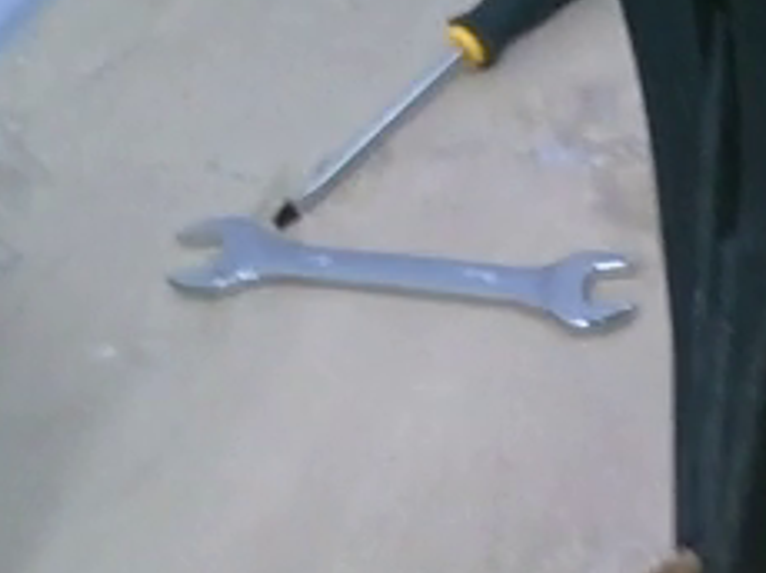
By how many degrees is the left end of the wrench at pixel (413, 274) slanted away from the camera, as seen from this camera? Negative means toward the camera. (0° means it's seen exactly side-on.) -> 28
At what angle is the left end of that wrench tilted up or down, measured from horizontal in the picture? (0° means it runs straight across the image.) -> Up by 7°.
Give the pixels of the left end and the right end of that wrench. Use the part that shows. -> (172, 245) and (635, 300)
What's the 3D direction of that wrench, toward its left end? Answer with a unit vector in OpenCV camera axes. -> x=-0.87, y=-0.08, z=0.48
